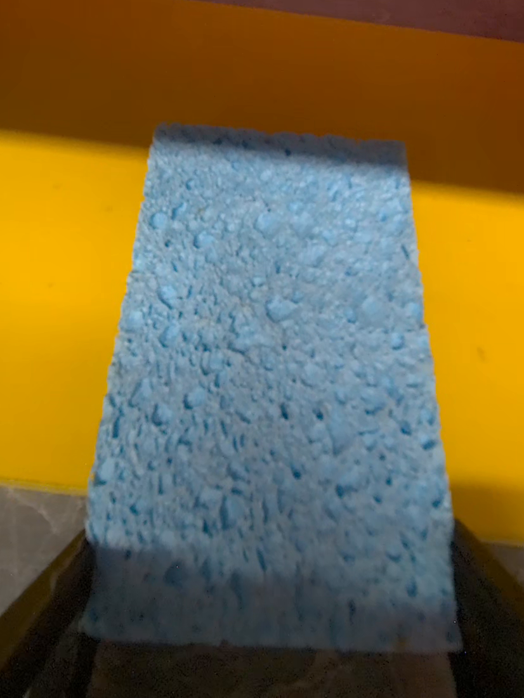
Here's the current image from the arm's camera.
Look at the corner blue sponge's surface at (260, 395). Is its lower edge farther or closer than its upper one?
closer
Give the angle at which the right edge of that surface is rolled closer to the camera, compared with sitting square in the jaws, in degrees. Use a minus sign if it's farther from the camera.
-3
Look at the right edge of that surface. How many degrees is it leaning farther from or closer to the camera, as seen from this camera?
3° farther
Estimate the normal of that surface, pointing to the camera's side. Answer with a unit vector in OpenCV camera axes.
(0.06, -0.43, -0.90)
